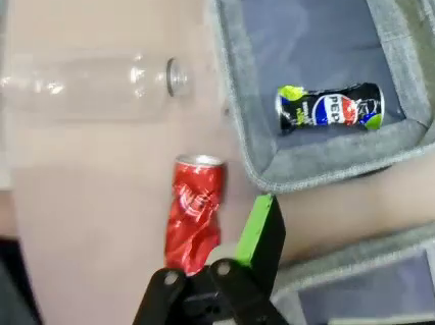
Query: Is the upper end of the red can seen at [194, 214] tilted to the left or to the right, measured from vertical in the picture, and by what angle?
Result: 8 deg to the right
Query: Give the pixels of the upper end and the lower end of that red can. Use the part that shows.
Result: [203, 155] and [187, 274]
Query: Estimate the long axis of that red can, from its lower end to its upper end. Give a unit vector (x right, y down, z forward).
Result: (0.17, -0.99, -0.03)
